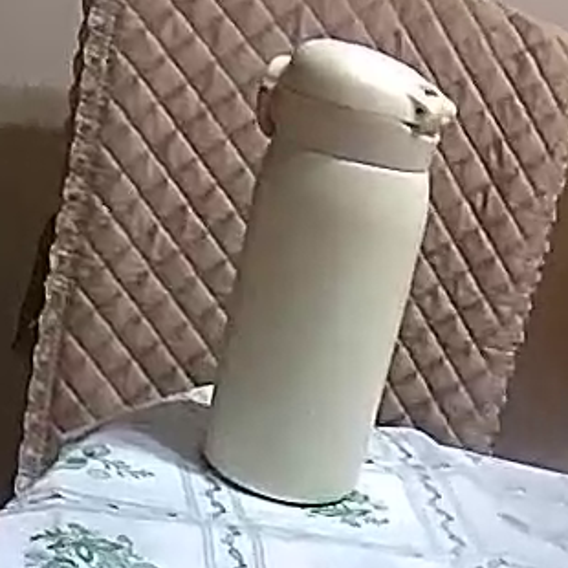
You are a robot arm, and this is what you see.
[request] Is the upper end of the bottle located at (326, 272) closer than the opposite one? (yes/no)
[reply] yes
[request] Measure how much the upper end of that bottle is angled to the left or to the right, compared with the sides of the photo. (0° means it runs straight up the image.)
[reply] 10° to the right
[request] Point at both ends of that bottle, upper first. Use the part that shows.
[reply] (362, 45) and (284, 501)
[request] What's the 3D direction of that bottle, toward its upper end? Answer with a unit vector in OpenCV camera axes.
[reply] [0.17, -0.94, -0.29]
